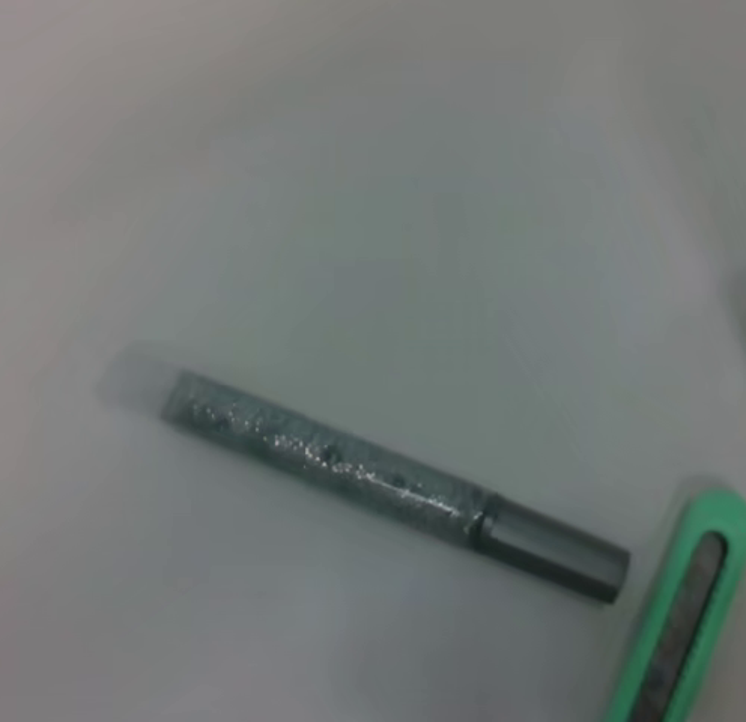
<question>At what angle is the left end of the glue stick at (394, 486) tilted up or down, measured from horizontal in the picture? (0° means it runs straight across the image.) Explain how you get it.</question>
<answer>Ends: left (169, 393); right (623, 583)
Result: Up by 23 degrees.</answer>
